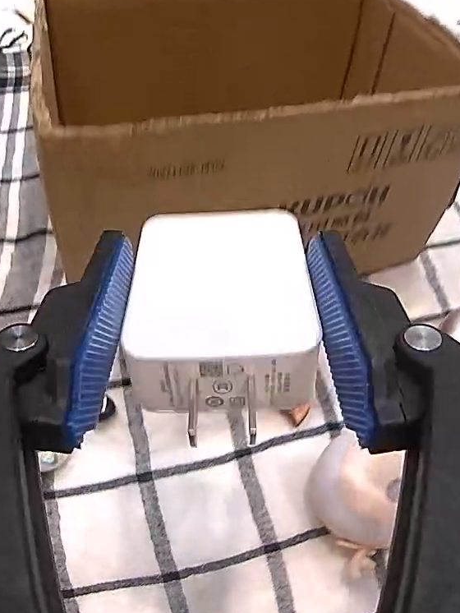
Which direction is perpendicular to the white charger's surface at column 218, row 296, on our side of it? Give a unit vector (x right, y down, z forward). x=-0.08, y=-0.45, z=-0.89
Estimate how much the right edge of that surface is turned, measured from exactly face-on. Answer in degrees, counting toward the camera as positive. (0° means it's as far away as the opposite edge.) 7
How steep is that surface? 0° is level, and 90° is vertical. 11 deg
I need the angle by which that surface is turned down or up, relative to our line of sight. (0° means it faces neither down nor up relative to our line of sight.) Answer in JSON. {"direction": "up", "degrees": 28}
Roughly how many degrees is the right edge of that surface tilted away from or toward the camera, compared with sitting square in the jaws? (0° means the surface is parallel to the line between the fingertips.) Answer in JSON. {"direction": "toward", "degrees": 7}
